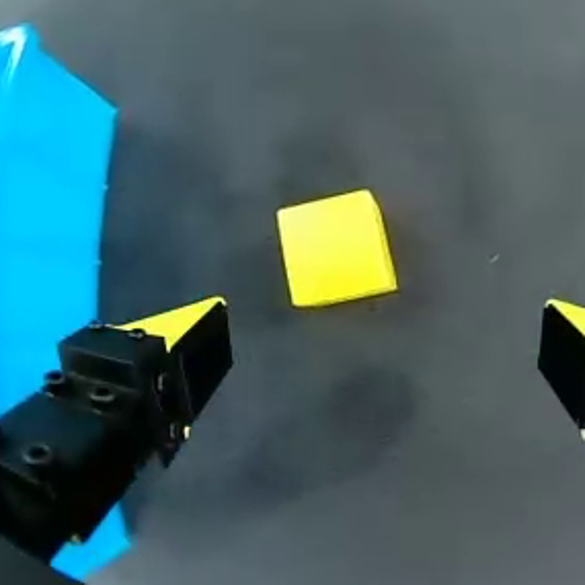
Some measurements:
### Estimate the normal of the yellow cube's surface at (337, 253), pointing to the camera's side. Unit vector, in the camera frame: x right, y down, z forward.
(-0.24, -0.03, -0.97)

